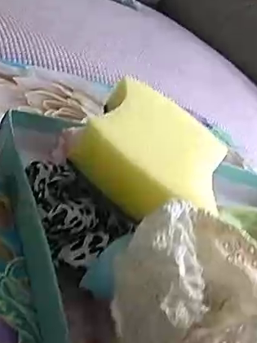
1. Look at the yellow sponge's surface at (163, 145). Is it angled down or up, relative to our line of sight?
up
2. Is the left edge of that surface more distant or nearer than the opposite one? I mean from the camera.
nearer
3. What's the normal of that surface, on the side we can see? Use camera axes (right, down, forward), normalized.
[0.52, -0.70, -0.49]
